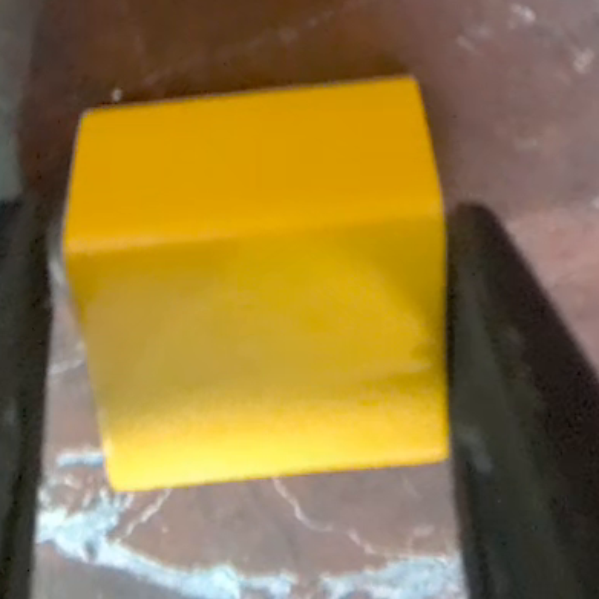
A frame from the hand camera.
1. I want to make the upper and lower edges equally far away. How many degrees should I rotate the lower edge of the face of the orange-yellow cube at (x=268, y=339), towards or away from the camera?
turn it 49 degrees towards the camera
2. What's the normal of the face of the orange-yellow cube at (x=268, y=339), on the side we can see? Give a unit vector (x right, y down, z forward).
(0.04, 0.73, -0.68)
